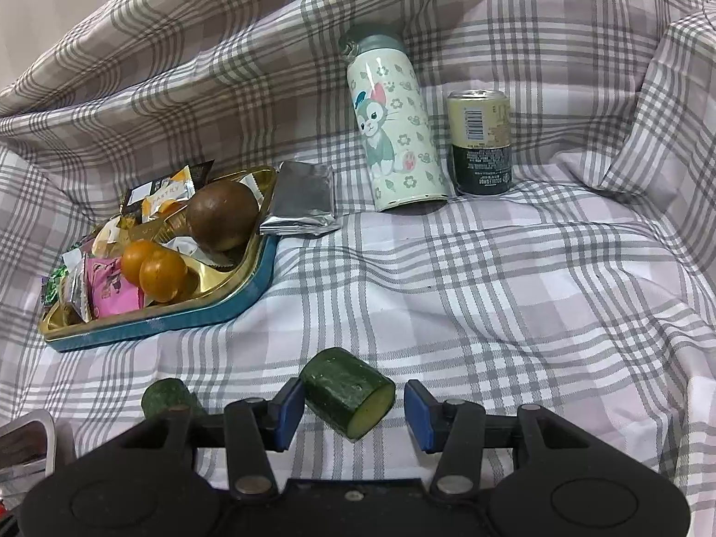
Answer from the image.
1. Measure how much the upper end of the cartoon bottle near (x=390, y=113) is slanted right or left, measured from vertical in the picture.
Left by 14°.
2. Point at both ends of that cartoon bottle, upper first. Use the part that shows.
(x=365, y=21) and (x=412, y=206)
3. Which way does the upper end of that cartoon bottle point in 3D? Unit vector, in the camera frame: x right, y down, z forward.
x=-0.19, y=-0.98, z=0.00
